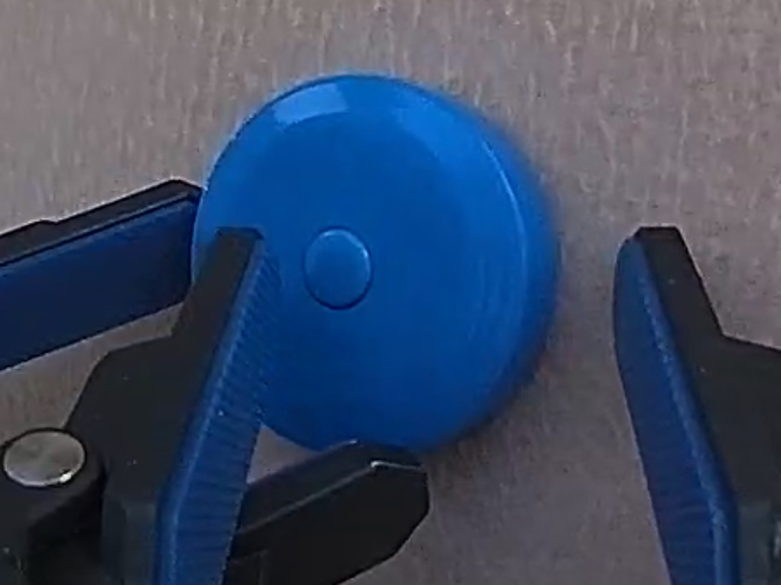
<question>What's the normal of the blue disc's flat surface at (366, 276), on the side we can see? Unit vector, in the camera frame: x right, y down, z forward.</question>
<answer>(-0.44, 0.17, -0.88)</answer>
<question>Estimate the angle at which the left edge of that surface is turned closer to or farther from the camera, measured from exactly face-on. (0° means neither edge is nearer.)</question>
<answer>28° farther from the camera</answer>
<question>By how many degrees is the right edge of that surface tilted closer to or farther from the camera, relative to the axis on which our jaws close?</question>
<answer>24° closer to the camera</answer>
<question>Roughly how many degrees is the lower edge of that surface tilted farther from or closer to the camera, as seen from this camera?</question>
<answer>10° farther from the camera</answer>
